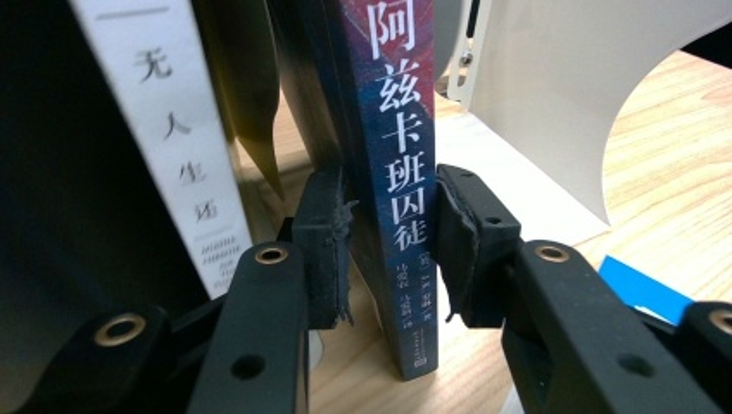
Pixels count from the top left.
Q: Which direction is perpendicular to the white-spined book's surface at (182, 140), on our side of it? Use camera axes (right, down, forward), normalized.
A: [0.50, 0.61, -0.61]
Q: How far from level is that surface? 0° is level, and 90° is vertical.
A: 89°
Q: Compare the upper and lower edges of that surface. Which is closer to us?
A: Upper
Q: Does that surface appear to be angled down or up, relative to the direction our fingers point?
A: Down
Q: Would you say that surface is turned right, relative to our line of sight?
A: Yes
